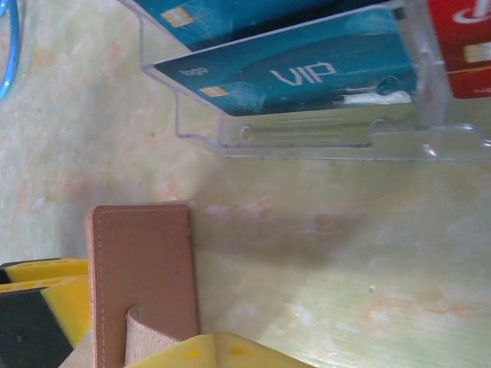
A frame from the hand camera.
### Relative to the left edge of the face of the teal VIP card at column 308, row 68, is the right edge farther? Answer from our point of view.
No

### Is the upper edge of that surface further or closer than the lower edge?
Closer

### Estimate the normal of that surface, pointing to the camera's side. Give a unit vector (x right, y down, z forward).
(-0.20, 0.97, -0.15)

